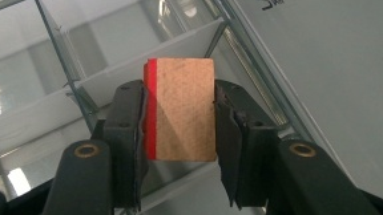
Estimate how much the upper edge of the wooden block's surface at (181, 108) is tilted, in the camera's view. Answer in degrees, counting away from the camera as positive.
2

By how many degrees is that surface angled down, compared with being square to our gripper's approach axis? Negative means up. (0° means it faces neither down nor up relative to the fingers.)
-24

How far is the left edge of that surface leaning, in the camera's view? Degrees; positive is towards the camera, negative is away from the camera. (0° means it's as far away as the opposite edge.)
6

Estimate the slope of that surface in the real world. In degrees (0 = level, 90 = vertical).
11 degrees

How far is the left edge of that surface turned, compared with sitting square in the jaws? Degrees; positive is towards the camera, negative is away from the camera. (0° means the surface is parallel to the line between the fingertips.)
1

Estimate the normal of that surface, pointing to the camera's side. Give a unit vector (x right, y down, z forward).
(0.15, -0.03, -0.99)

